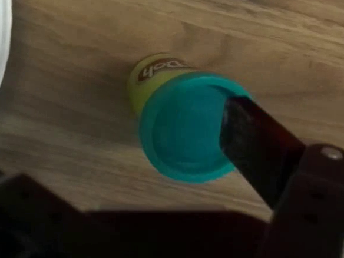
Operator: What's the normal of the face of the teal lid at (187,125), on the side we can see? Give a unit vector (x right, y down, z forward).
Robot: (0.30, 0.37, -0.88)
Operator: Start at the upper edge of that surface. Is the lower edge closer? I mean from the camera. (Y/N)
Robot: N
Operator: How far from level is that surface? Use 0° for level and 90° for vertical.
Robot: 5 deg
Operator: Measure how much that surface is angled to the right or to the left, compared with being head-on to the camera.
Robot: 21 deg to the right
